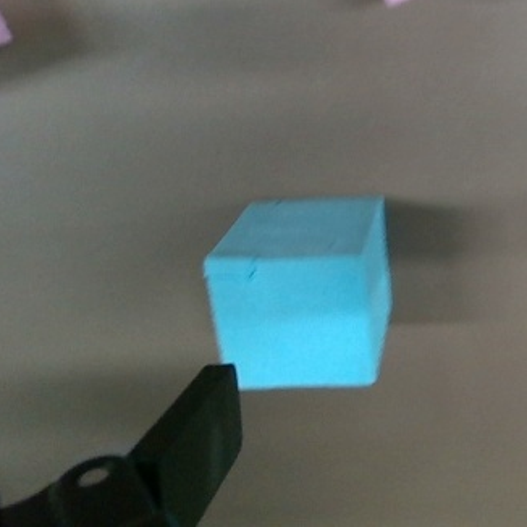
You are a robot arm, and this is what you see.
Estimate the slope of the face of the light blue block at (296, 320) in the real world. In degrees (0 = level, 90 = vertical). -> 2°.
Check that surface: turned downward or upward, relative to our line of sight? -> Downward.
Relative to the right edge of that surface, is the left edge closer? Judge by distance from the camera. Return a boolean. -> False
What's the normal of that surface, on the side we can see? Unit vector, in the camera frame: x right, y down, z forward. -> (-0.28, 0.45, -0.85)
